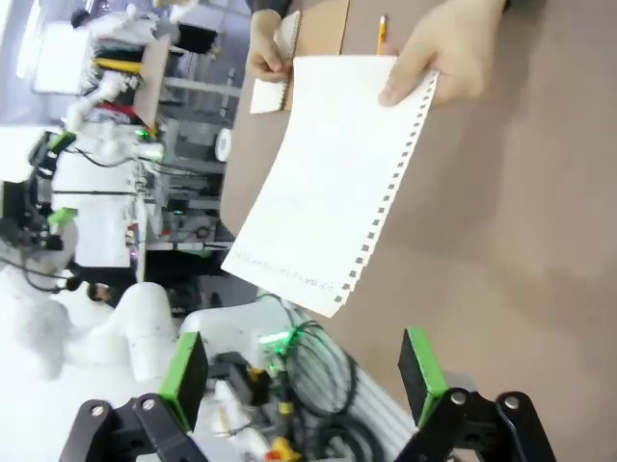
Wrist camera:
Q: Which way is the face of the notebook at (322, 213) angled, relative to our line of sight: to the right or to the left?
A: left
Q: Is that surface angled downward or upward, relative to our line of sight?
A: up
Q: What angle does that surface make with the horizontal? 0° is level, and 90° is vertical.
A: 30 degrees
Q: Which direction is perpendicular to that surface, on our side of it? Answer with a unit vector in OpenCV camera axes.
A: (-0.53, -0.43, -0.73)
